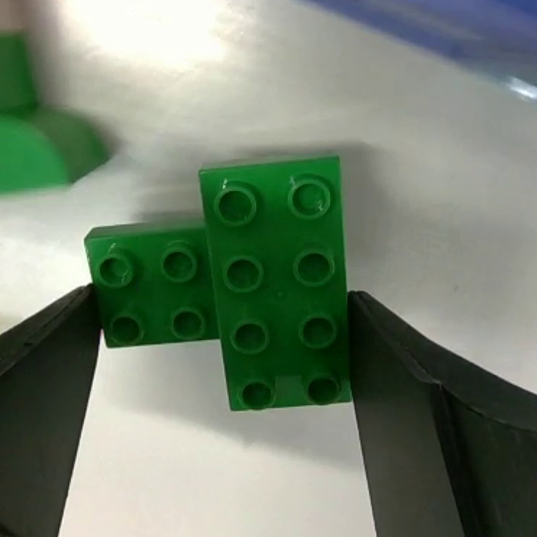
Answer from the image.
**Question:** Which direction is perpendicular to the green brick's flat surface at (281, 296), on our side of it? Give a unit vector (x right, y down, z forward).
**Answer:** (0.03, 0.31, -0.95)

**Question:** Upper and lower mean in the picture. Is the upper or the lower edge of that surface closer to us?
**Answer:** Upper.

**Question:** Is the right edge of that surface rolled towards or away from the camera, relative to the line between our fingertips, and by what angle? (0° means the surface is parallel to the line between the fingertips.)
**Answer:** 0 degrees.

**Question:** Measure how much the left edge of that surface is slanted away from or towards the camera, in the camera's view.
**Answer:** 3 degrees towards.

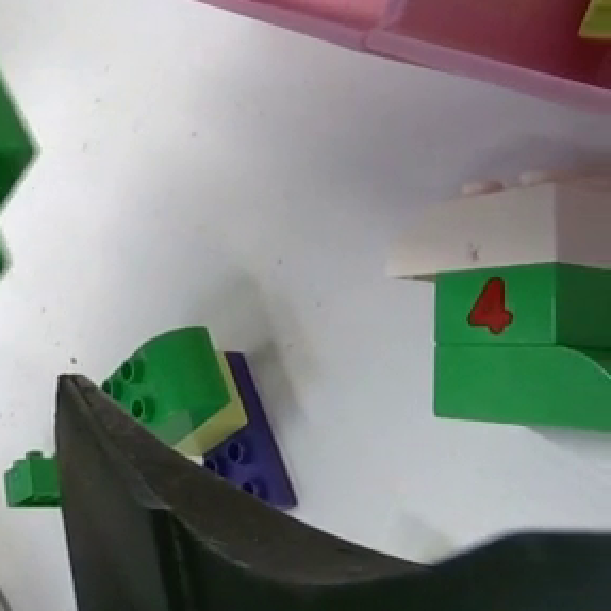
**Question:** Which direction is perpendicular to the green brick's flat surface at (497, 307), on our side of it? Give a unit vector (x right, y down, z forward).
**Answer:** (-0.72, -0.09, -0.69)

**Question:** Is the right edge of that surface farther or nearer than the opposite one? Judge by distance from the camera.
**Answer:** Nearer.

